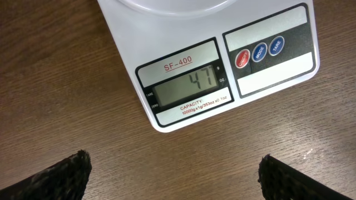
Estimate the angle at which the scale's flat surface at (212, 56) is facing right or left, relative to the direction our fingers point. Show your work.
Normal (right, down, forward): [0.06, 0.26, -0.96]
Fingers: [0.01, -0.44, 0.90]
Result: 4 deg right.

